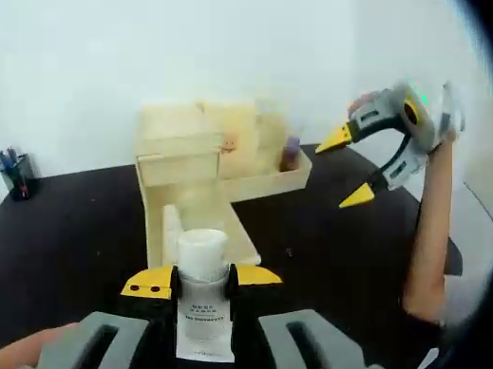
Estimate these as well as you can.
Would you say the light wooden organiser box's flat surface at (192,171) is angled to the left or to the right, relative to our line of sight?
To the right.

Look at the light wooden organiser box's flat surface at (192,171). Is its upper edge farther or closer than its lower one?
Closer.

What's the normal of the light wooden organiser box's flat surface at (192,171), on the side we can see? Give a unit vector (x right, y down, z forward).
(0.39, 0.57, -0.72)

